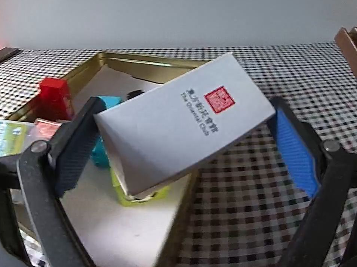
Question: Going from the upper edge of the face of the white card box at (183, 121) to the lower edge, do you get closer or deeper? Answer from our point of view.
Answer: closer

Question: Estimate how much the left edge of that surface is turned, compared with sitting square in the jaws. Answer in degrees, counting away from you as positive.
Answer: 2

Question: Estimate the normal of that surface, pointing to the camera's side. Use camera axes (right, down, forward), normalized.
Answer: (-0.04, -0.18, -0.98)

